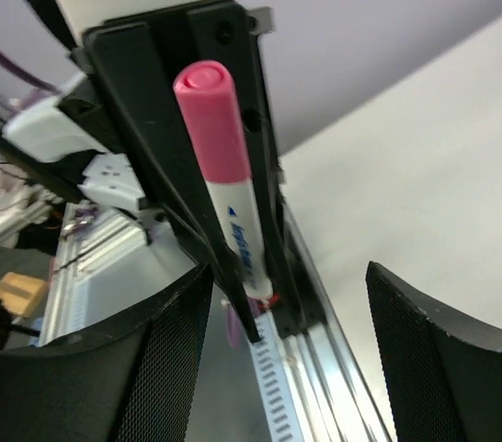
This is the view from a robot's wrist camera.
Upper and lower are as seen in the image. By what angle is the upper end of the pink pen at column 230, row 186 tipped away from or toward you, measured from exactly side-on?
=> Toward by 50 degrees
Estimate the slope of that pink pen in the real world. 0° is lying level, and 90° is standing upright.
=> 67 degrees
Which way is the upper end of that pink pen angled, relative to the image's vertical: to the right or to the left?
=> Left
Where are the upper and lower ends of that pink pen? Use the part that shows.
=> column 196, row 62 and column 262, row 300
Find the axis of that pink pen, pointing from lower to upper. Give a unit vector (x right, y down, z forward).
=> [-0.15, -0.62, -0.77]
